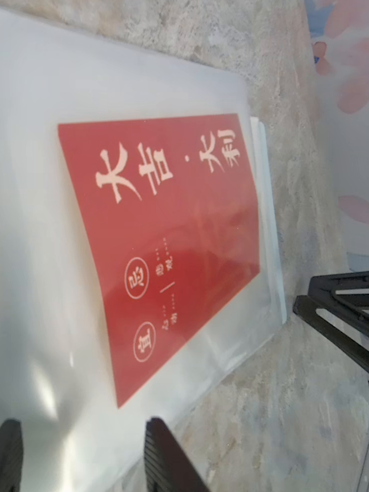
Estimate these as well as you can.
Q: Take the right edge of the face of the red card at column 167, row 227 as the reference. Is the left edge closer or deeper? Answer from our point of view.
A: closer
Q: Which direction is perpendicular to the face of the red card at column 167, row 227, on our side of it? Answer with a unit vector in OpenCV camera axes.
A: (0.86, -0.05, -0.51)
